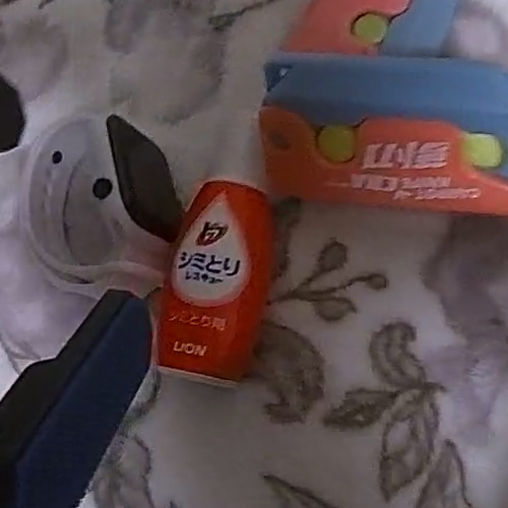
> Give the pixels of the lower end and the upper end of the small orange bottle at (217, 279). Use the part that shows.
(201, 379) and (236, 178)
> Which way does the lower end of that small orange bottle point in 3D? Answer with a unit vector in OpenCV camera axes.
[-0.17, 0.96, -0.24]
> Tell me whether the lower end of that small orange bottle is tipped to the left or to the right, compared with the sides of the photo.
Left.
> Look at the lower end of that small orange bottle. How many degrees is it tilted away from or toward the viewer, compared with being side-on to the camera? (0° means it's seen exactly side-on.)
Toward by 11 degrees.
